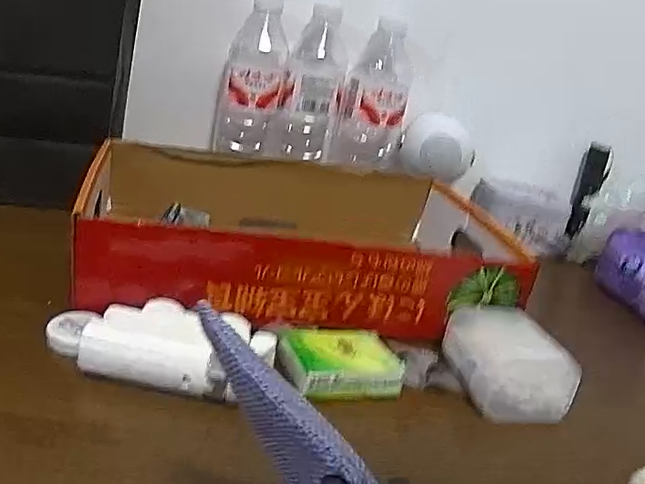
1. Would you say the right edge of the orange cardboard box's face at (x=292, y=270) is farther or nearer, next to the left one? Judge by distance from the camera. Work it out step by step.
Normal (right, down, forward): x=0.19, y=0.39, z=-0.90
Result: farther
